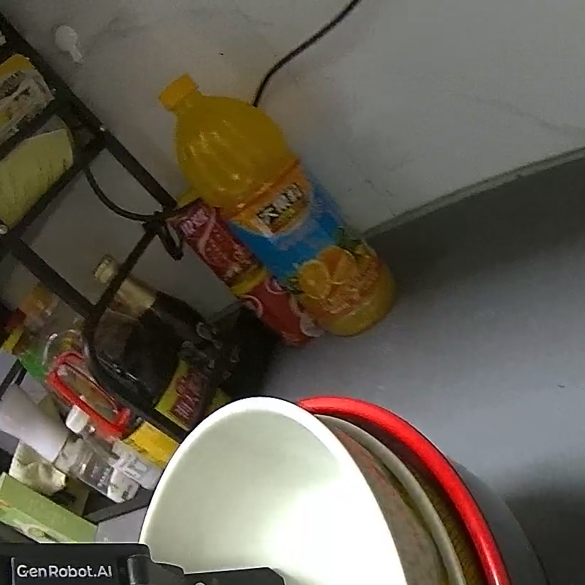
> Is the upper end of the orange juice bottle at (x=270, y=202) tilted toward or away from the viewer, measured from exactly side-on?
Toward.
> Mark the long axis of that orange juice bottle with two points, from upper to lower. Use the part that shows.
(x=168, y=85) and (x=376, y=322)
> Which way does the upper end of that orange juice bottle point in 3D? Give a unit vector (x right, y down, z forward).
x=-0.67, y=-0.68, z=-0.30
